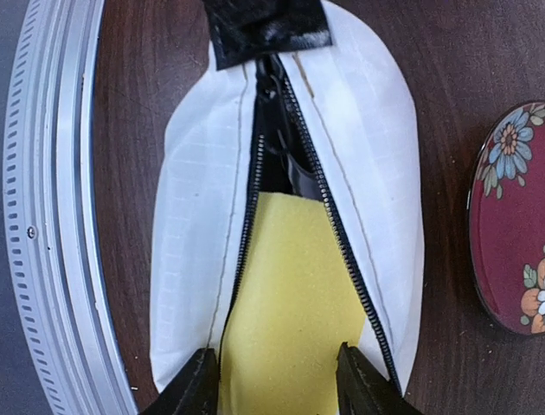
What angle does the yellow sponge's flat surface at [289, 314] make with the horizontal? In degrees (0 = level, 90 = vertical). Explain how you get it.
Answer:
Normal (right, down, forward): x=0.04, y=0.08, z=-1.00
Up: x=-0.12, y=0.01, z=-0.99
Result: 10 deg
